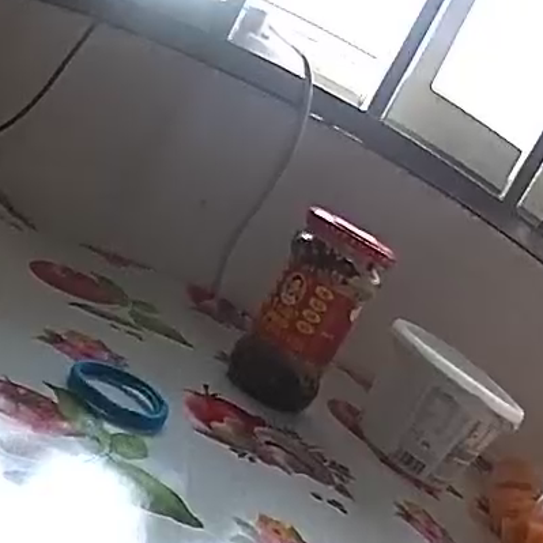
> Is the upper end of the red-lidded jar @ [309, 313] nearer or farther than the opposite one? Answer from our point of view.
Nearer
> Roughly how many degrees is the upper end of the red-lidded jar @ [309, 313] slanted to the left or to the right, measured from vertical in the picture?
To the right by 29°
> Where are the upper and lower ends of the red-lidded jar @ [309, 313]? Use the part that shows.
[356, 226] and [260, 401]
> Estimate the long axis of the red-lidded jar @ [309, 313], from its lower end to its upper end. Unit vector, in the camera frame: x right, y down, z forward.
x=0.46, y=-0.87, z=-0.18
